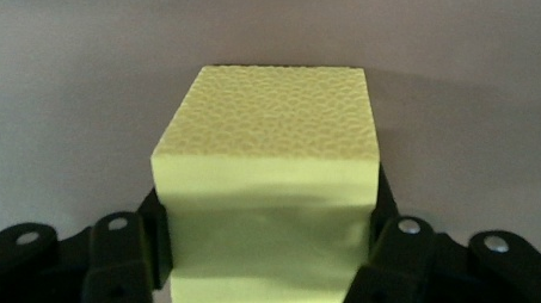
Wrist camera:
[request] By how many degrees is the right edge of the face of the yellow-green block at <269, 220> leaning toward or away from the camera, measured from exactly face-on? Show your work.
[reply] Normal (right, down, forward): x=-0.08, y=0.55, z=-0.83
Result: 6 deg toward
